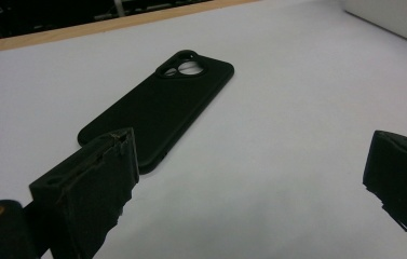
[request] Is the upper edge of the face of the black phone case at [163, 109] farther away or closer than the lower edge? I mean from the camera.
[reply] Farther away
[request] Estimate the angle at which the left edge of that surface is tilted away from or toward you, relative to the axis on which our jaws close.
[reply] 2 deg toward
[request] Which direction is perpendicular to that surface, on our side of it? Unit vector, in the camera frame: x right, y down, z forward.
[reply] (-0.05, -0.68, -0.73)
